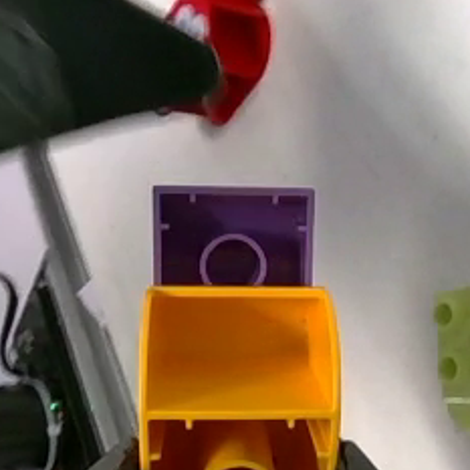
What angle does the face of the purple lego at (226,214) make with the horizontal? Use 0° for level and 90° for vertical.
54°

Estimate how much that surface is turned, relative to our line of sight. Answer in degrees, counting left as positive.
5

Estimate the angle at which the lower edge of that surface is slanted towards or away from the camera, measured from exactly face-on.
7° away

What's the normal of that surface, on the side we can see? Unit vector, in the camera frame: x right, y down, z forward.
x=-0.08, y=0.15, z=-0.99

